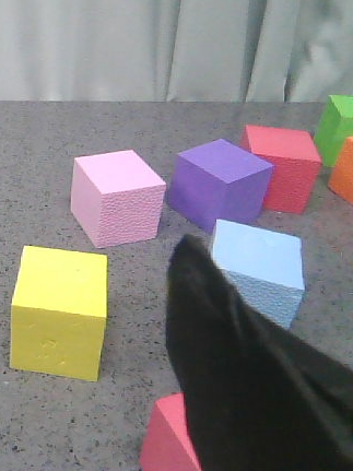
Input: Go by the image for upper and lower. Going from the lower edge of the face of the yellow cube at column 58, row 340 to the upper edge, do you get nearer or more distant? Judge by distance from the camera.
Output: nearer
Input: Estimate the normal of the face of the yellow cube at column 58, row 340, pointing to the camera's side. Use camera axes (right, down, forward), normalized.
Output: [0.08, 0.61, -0.79]
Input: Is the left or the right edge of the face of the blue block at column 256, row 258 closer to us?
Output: left
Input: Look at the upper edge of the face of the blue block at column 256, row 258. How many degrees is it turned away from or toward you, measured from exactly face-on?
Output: 52° away
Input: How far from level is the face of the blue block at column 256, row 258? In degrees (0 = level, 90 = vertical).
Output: 1°
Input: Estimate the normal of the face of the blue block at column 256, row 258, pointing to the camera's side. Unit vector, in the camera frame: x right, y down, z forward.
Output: [0.20, -0.78, -0.59]
